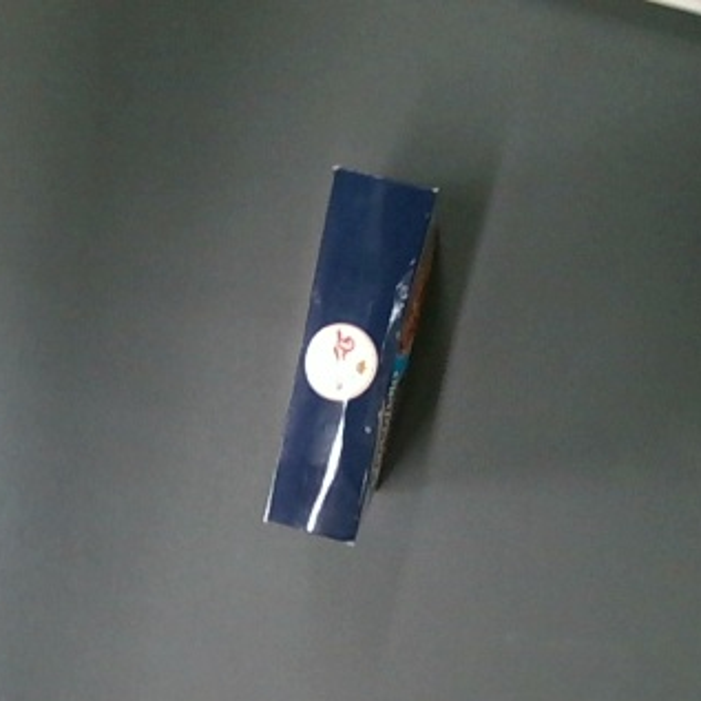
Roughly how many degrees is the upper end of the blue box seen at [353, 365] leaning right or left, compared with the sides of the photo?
12 deg right

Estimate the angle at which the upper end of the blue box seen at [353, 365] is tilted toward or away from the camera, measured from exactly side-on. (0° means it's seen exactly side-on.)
7 deg toward the camera

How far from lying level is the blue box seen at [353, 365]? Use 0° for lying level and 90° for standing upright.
2 deg

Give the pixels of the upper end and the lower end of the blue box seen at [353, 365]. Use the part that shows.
[392, 179] and [316, 535]

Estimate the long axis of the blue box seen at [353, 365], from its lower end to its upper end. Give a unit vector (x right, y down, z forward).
(0.20, -0.97, -0.10)

